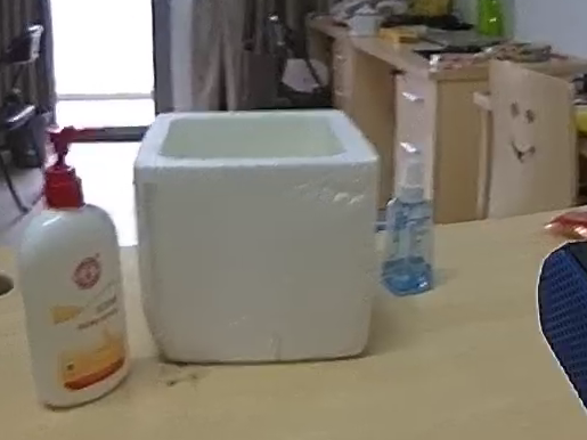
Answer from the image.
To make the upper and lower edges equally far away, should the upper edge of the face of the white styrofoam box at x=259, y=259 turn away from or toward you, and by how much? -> turn it away from me by 24 degrees
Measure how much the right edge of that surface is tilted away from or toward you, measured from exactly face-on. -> away by 3 degrees
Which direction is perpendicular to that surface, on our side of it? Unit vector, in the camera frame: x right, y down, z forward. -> (0.10, 0.35, -0.93)
